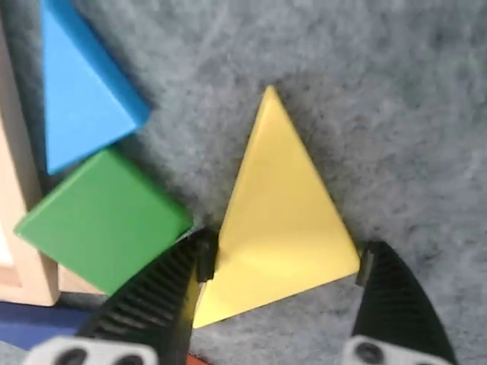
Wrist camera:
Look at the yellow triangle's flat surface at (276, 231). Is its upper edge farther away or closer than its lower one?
closer

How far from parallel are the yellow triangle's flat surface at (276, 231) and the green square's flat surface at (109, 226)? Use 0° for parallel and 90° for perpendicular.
14°

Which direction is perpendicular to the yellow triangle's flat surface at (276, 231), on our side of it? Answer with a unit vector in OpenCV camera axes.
x=-0.06, y=0.56, z=-0.83

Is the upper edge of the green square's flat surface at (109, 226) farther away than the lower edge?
no

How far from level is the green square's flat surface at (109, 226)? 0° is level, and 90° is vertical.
14°

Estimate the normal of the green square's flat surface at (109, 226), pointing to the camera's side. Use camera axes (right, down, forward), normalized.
x=0.11, y=0.41, z=-0.90

